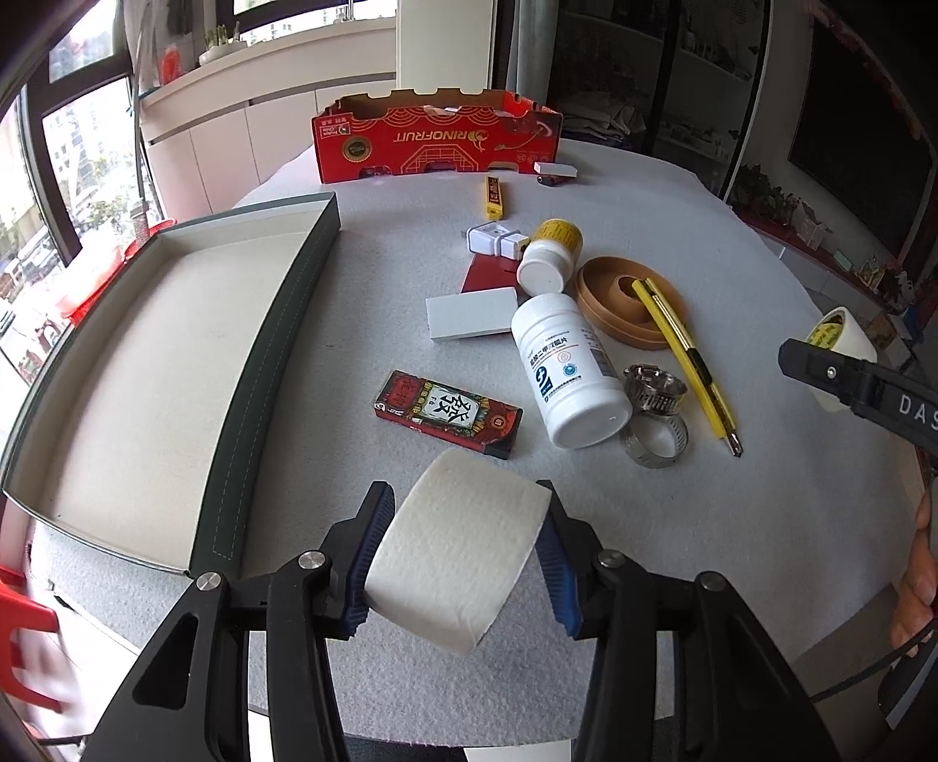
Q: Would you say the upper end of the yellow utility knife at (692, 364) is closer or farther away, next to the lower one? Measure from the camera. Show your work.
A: Ends: upper (637, 276); lower (736, 458)
Axis, lower to upper (right, down, forward): x=-0.35, y=-0.86, z=0.37
Result: Farther away
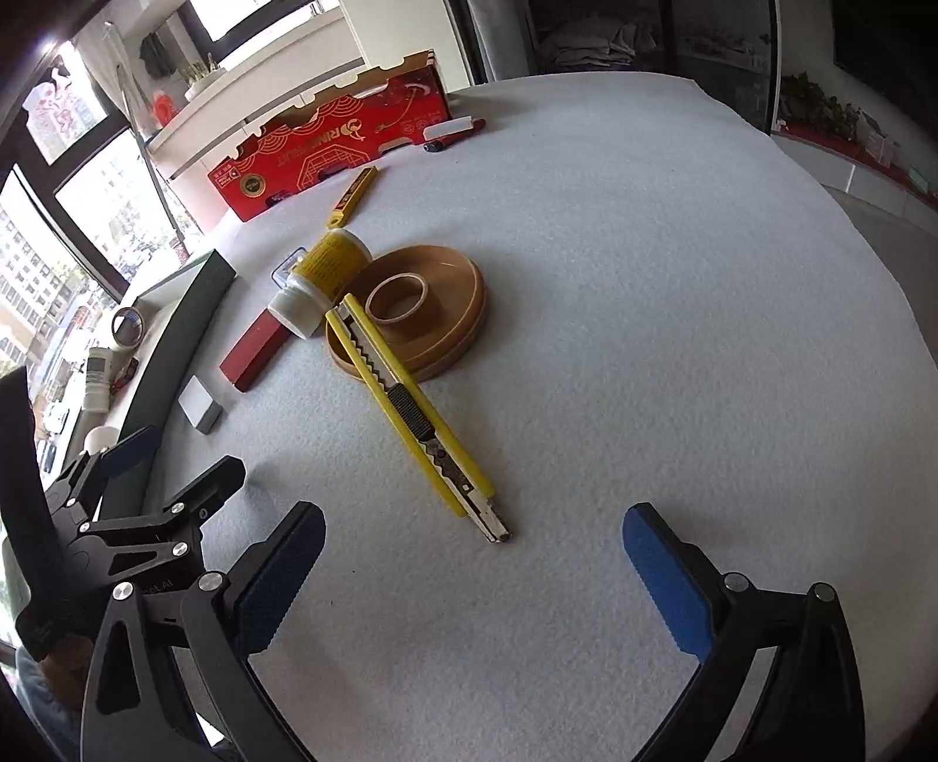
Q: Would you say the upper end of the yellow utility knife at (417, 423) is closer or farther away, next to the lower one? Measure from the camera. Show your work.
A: Ends: upper (336, 302); lower (505, 540)
Axis, lower to upper (right, down, forward): x=-0.59, y=-0.72, z=0.36
Result: Farther away
